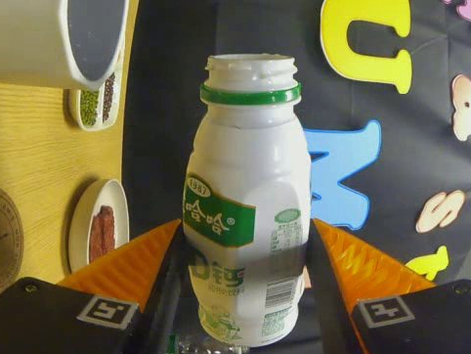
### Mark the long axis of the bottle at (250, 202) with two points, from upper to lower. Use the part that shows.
(257, 54) and (242, 346)

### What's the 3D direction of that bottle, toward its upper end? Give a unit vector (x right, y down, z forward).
[0.03, -0.95, -0.31]

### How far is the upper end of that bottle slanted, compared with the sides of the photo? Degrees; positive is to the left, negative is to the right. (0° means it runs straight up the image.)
-3

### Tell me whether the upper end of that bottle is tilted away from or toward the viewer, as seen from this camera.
Toward.

